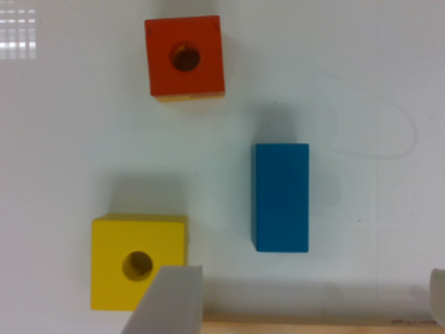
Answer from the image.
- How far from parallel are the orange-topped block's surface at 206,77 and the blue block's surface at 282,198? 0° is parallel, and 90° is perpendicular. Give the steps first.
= Normal (right, down, forward): (-0.01, 0.05, -1.00)
Other normal: (-0.02, 0.05, -1.00)
Result: 1 degree
